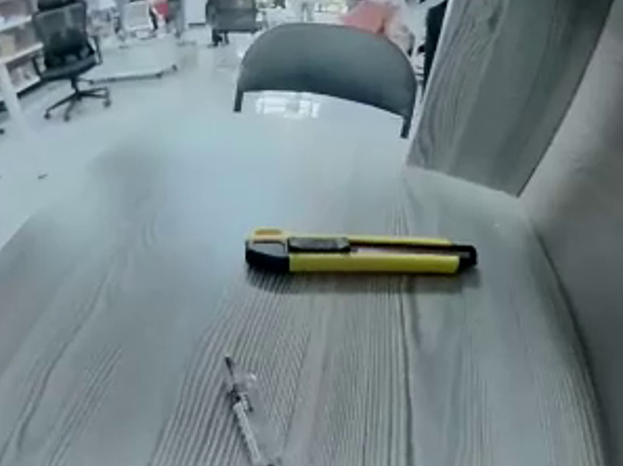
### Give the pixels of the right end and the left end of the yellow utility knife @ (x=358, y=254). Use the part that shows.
(x=477, y=262) and (x=246, y=251)

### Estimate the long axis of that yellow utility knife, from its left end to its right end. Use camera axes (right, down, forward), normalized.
[0.98, 0.04, 0.19]

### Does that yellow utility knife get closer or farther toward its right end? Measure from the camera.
farther

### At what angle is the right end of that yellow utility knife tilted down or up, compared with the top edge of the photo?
down by 3 degrees

